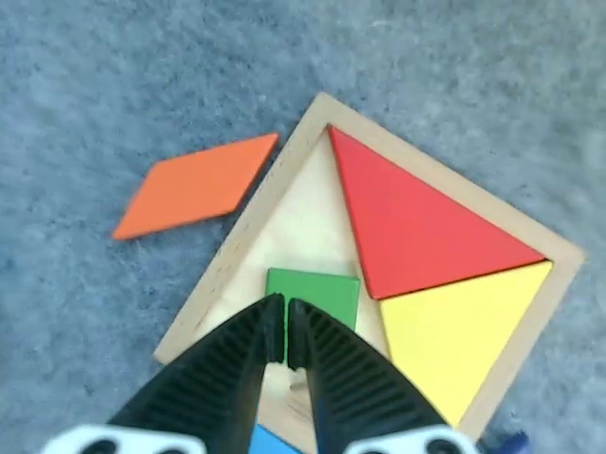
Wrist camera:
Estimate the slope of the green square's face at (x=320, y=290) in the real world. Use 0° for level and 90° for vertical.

4 degrees

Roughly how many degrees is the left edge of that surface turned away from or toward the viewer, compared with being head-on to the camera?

3 degrees toward the viewer

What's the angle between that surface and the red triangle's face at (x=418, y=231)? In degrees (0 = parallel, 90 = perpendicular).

2 degrees

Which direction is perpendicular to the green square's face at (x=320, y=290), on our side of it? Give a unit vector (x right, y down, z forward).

(0.01, 0.01, -1.00)

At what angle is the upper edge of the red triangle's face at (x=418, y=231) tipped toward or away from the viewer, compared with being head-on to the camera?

1 degree away from the viewer

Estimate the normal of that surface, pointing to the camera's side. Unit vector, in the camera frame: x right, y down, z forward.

(-0.01, -0.03, -1.00)

